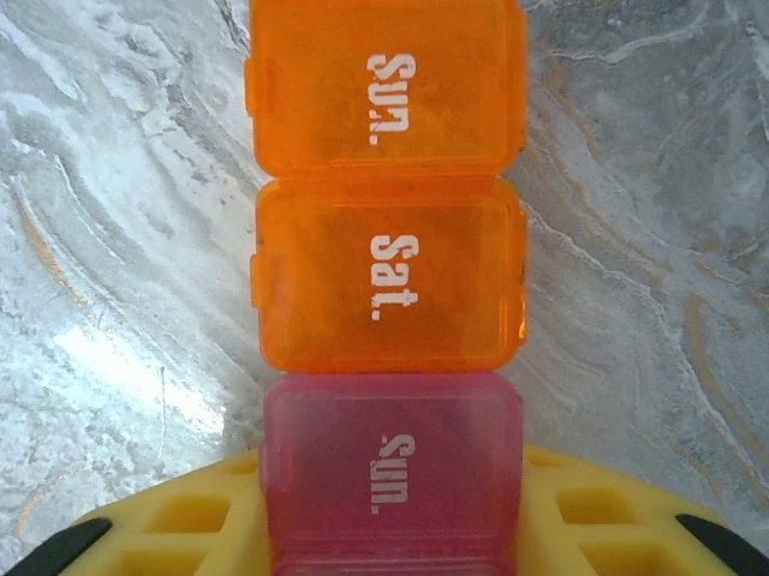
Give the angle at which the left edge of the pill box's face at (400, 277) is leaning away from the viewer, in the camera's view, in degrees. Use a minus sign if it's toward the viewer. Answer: 0
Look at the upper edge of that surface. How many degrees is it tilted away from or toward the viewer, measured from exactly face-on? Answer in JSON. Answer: {"direction": "toward", "degrees": 3}
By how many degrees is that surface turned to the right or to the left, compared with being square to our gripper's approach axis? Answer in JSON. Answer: {"direction": "left", "degrees": 2}
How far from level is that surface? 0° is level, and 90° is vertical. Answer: 3 deg
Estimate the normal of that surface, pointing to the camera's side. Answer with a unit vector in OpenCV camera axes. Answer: (-0.04, 0.07, -1.00)
